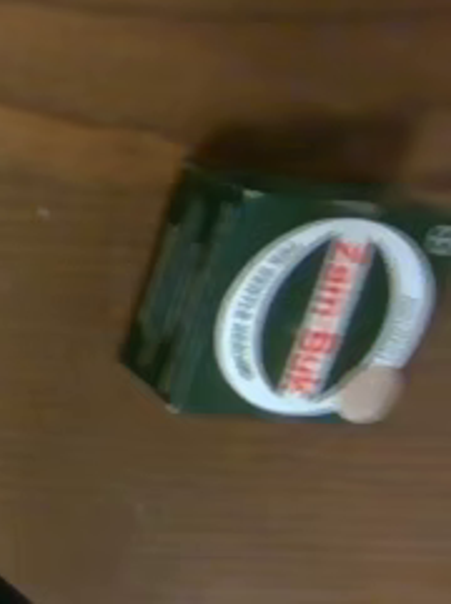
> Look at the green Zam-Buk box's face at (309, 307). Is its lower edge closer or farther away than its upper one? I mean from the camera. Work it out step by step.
Normal (right, down, forward): (0.60, 0.38, -0.70)
Result: farther away
